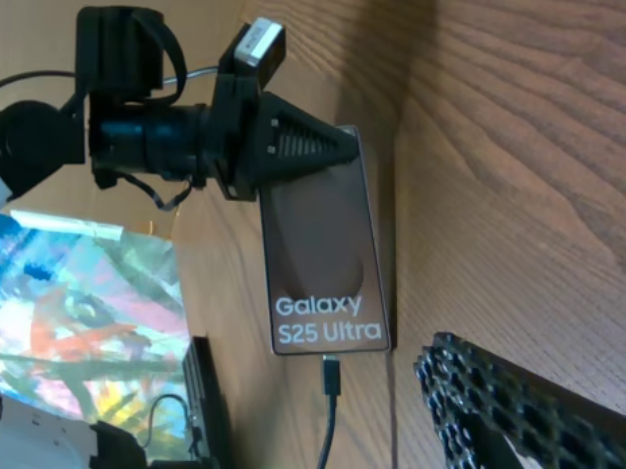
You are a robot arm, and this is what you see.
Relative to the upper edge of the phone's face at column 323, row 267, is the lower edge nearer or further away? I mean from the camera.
nearer
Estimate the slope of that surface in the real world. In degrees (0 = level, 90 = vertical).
65 degrees
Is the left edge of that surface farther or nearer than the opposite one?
nearer
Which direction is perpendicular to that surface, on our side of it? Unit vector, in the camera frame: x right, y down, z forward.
x=0.13, y=-0.22, z=-0.97
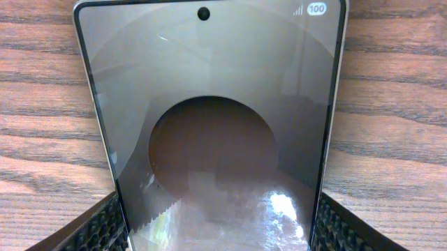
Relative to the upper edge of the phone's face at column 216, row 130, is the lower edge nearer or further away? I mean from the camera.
further away
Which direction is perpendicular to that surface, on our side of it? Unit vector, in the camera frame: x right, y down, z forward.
x=-0.05, y=0.36, z=-0.93
